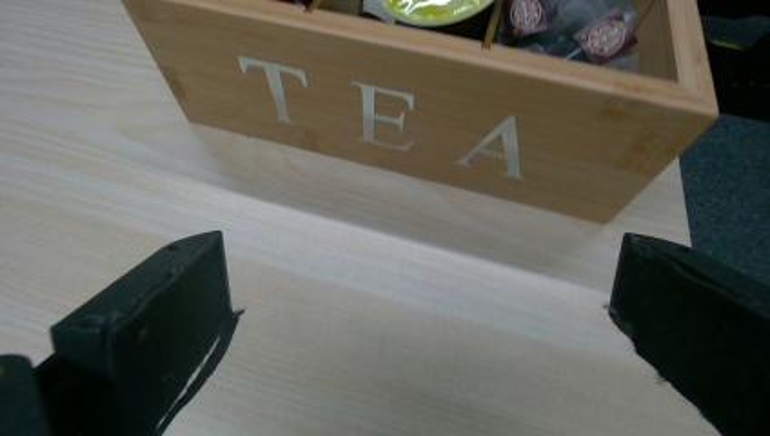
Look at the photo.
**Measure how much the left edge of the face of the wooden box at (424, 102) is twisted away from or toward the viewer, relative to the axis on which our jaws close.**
16 degrees away.

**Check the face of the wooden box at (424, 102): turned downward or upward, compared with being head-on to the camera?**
Down.

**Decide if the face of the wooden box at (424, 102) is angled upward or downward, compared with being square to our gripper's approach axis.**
Down.

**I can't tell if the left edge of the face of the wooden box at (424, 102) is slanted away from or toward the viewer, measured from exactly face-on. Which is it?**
Away.

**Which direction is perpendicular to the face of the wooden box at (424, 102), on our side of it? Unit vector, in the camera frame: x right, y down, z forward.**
x=-0.28, y=0.82, z=-0.49

